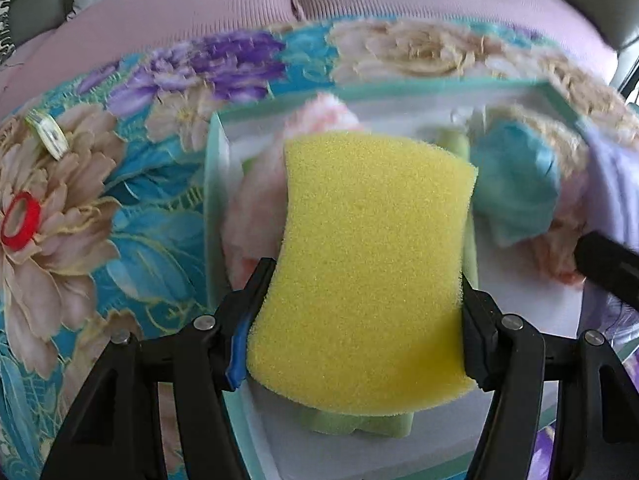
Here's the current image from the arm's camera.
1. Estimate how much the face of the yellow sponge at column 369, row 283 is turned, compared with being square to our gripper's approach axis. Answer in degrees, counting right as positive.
5
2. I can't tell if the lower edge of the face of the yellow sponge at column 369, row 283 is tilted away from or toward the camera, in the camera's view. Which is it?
toward
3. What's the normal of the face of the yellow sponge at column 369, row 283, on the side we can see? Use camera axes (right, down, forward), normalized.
x=-0.03, y=-0.29, z=-0.96
